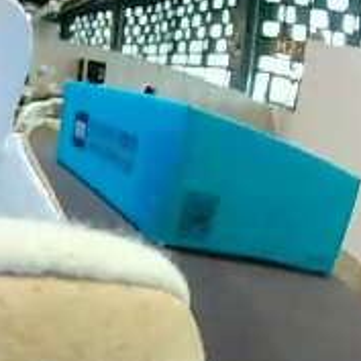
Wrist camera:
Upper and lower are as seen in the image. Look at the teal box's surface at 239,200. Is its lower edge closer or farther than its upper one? Farther.
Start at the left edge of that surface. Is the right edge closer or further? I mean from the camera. Further.
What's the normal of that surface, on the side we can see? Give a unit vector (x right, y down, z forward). [0.51, 0.28, -0.82]
